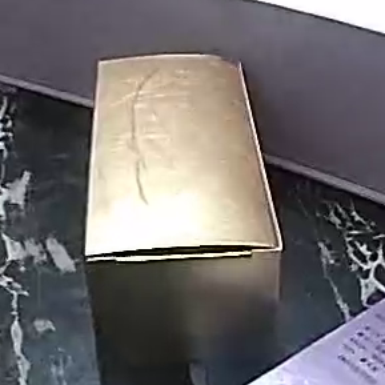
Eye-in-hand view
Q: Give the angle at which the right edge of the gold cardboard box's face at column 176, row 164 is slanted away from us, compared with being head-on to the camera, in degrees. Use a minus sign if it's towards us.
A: 0
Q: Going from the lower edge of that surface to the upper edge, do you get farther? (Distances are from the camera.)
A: yes
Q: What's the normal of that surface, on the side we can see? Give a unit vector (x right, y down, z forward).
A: x=0.01, y=-0.82, z=-0.58
